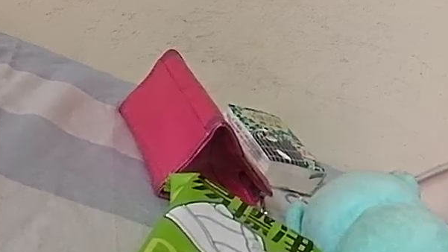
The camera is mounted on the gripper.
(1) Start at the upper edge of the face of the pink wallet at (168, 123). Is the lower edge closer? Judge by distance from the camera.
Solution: yes
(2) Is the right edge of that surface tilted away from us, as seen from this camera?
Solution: no
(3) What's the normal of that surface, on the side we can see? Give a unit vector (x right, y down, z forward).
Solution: x=-0.65, y=-0.48, z=-0.59
